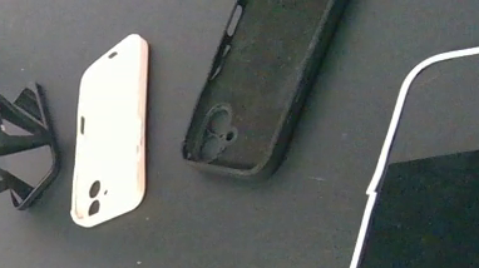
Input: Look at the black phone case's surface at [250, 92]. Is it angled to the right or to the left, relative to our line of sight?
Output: Left
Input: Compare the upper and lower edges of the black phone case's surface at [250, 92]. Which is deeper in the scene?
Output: Upper
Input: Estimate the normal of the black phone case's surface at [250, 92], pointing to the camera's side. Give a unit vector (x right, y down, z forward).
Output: (-0.61, -0.40, -0.69)
